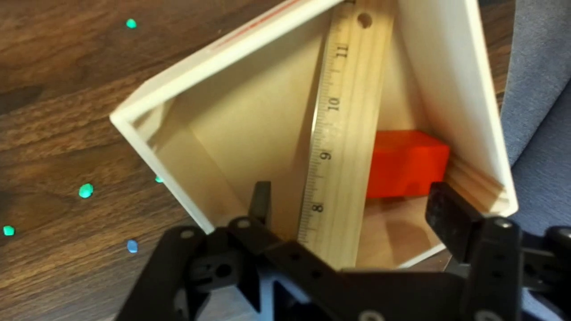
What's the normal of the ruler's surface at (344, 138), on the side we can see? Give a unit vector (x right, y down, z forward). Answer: x=0.06, y=0.04, z=-1.00
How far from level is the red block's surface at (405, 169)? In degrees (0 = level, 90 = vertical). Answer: 2 degrees.
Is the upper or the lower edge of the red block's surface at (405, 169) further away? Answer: Lower.
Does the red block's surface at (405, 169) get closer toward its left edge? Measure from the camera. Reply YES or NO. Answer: YES
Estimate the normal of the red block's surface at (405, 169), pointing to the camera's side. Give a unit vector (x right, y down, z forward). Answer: x=0.12, y=0.37, z=-0.92
